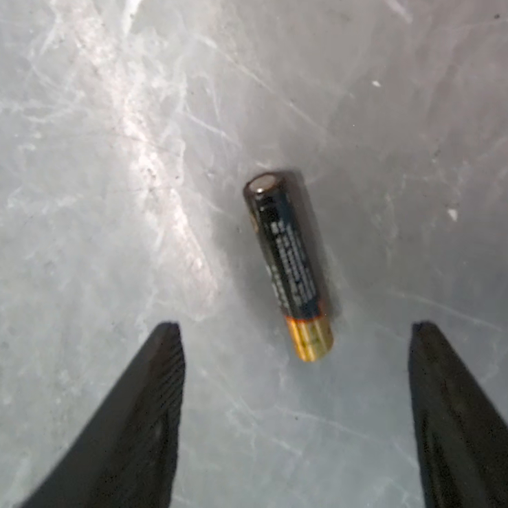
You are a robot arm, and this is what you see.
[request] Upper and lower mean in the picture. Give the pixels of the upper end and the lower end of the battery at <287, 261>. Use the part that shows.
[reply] <258, 175> and <320, 358>
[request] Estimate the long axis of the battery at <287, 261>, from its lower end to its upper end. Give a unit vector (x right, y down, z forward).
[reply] [-0.34, -0.83, -0.45]
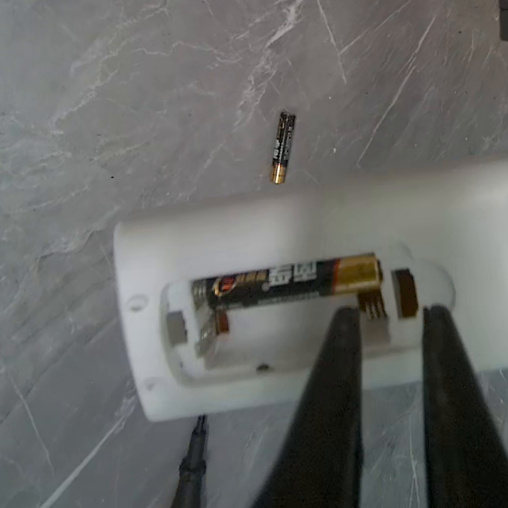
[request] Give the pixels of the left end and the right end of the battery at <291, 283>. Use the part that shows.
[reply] <193, 298> and <382, 269>
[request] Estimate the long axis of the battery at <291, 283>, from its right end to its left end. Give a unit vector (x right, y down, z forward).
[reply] [-0.93, 0.09, 0.36]
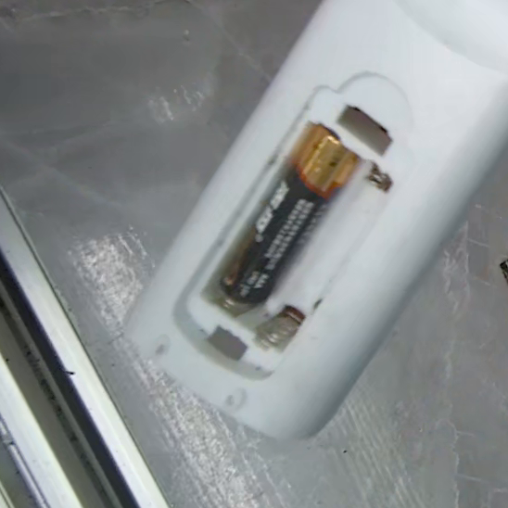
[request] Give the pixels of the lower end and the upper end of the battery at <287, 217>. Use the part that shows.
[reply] <229, 310> and <339, 133>
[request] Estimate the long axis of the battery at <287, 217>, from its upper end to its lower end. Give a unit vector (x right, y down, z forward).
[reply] [-0.38, 0.76, 0.52]
